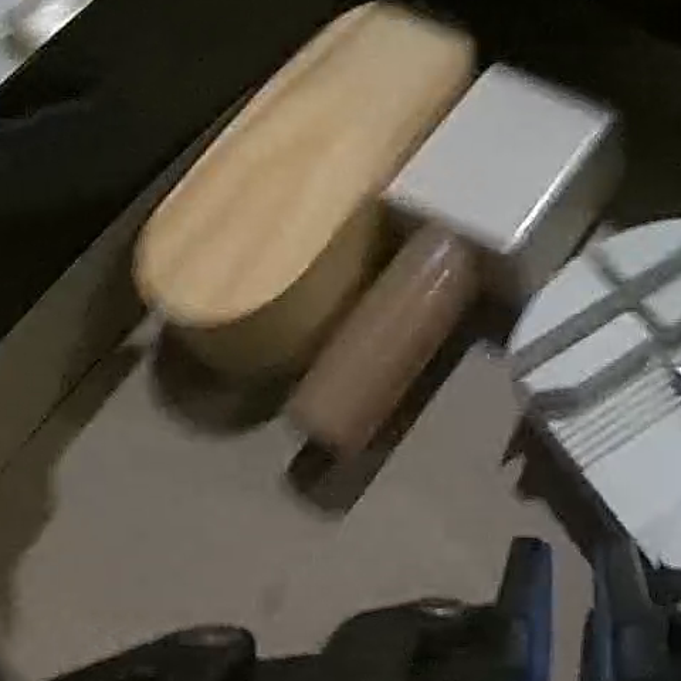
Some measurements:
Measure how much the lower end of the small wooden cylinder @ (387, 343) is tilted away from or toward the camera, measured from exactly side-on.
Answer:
16 degrees toward the camera
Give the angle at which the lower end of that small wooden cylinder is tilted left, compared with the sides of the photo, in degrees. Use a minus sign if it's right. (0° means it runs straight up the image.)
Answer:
37
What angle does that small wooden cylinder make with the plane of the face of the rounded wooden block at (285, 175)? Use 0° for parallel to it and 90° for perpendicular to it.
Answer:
1 degree
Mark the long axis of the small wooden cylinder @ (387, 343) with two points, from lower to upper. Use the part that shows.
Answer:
(309, 449) and (465, 238)
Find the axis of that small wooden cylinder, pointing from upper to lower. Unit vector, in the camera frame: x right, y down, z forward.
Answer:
(-0.59, 0.77, -0.25)
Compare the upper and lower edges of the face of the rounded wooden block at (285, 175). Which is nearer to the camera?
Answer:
the lower edge
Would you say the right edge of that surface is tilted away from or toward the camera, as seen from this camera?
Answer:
toward the camera
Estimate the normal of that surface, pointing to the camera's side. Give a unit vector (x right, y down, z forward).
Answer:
(-0.27, -0.50, -0.83)
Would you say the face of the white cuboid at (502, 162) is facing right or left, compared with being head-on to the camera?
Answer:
left
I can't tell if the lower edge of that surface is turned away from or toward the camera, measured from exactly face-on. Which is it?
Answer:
toward the camera
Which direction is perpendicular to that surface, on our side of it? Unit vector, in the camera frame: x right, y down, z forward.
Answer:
(-0.29, -0.50, -0.82)
